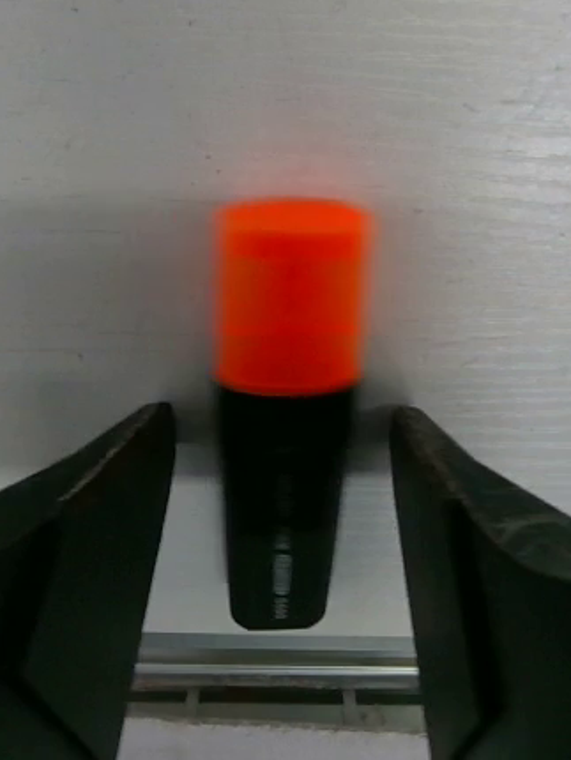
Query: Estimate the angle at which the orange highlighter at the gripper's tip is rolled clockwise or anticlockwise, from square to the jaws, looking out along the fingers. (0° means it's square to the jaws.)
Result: clockwise by 4 degrees
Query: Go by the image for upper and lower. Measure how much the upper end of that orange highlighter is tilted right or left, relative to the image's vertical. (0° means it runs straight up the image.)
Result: right by 3 degrees
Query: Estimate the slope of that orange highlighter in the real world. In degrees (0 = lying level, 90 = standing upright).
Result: 4 degrees
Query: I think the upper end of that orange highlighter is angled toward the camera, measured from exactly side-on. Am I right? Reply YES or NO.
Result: YES
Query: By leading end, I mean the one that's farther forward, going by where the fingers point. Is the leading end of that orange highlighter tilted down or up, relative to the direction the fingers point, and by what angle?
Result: up by 66 degrees
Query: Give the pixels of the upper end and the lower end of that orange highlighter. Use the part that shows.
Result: (300, 198) and (274, 629)
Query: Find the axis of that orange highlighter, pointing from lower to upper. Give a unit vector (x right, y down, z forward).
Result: x=0.05, y=-0.87, z=-0.50
